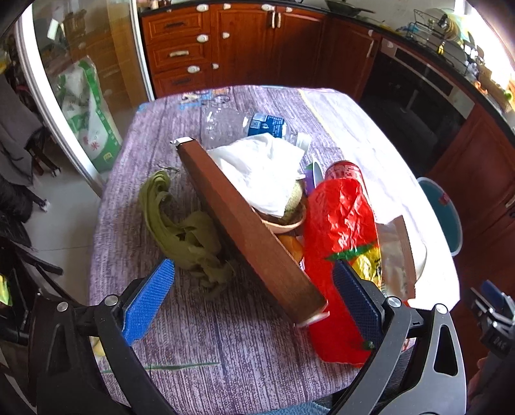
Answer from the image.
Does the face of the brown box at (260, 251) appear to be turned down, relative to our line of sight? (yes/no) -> no
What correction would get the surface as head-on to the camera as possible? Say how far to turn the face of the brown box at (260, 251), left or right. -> turn it 1° right
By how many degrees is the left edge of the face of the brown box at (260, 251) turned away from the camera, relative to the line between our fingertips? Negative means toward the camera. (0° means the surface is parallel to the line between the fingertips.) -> 4
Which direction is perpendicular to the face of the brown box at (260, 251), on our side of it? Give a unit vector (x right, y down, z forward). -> x=-0.02, y=-0.48, z=-0.88
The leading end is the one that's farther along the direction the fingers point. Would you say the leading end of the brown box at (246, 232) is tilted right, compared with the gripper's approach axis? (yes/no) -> no
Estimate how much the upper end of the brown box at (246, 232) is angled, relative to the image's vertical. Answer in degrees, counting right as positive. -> -37
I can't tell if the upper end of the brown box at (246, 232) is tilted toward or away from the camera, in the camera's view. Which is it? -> away
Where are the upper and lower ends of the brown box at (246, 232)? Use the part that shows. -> (182, 143) and (313, 317)
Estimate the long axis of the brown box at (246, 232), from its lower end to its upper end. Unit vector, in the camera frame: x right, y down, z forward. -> x=-0.59, y=-0.70, z=0.40
